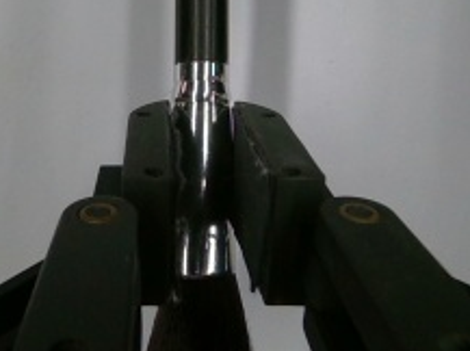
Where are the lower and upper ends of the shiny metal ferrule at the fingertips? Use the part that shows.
<205, 276> and <200, 61>
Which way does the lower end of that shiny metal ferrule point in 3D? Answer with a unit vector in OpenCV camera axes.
x=0.02, y=1.00, z=0.05
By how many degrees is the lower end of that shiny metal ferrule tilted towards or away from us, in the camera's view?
2° away
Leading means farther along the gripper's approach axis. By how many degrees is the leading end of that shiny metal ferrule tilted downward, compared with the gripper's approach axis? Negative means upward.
-71
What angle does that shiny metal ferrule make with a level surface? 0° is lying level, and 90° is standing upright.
3°
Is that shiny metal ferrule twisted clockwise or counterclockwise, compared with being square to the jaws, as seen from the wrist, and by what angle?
1° CCW
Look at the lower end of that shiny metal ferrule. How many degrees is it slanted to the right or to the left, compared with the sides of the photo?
1° right
